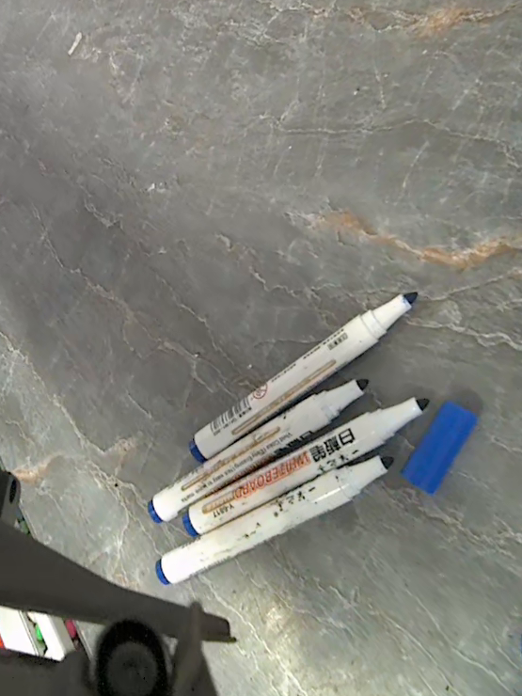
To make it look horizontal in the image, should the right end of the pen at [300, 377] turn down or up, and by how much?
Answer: Turn it 36 degrees down
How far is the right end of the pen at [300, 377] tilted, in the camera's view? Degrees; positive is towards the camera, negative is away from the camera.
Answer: 14
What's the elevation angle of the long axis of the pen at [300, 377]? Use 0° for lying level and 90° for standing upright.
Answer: 1 degree
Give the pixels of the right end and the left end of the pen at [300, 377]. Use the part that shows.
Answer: [415, 293] and [192, 455]
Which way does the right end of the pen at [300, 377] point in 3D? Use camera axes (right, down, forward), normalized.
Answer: (0.78, -0.58, -0.25)
